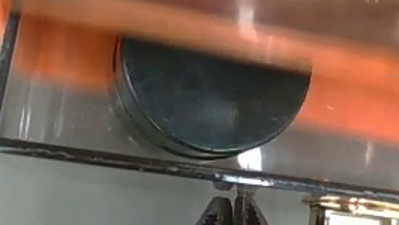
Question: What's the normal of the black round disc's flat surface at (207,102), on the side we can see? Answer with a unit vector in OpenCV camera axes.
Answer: [0.29, -0.18, -0.94]

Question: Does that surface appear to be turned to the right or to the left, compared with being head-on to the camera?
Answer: to the right

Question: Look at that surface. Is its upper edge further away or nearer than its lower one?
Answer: further away

